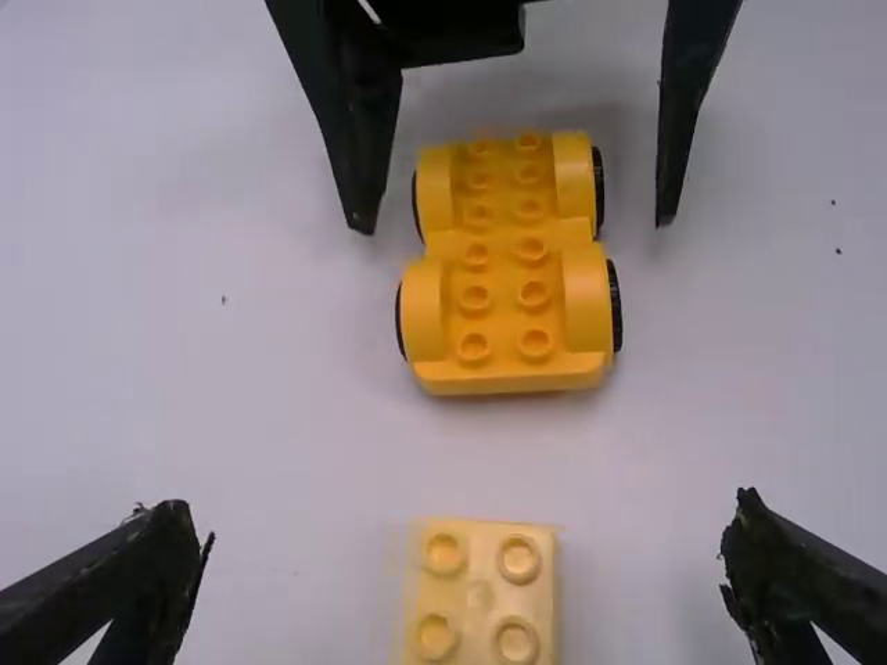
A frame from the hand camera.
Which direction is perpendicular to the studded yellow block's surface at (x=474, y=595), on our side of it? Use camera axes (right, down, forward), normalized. (-0.19, -0.53, -0.83)
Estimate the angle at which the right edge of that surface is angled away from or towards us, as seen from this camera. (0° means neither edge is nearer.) 8° towards us.
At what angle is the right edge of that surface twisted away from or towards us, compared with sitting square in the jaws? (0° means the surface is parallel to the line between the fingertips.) 10° towards us.
